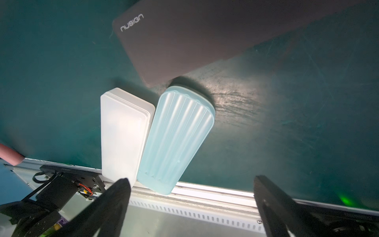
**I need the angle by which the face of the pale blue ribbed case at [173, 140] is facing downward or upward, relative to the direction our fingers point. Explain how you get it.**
Normal (right, down, forward): x=-0.23, y=0.50, z=-0.83
Fingers: x=0.00, y=-0.48, z=0.88
Result: 3 degrees downward

